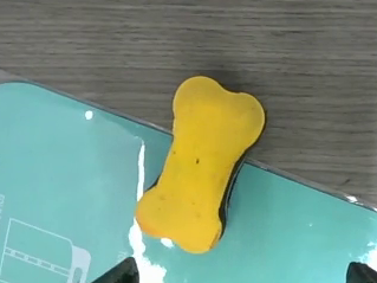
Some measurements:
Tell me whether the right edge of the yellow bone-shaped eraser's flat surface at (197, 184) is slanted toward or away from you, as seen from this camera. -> Toward.
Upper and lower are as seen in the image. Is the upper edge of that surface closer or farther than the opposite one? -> Closer.
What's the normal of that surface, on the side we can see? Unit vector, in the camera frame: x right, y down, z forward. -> [-0.21, 0.10, -0.97]
